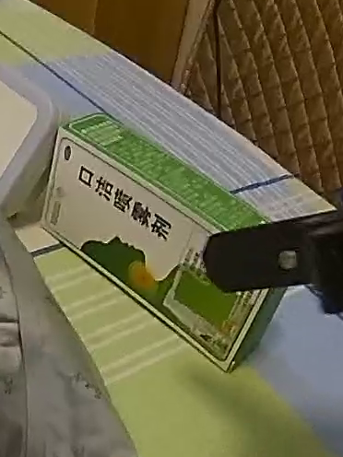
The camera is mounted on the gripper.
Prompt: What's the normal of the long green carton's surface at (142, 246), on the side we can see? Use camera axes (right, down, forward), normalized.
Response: (-0.55, 0.31, -0.78)

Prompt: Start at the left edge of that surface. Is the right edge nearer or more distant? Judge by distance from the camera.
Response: nearer

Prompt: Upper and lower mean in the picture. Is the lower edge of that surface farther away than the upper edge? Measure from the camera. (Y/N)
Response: Y

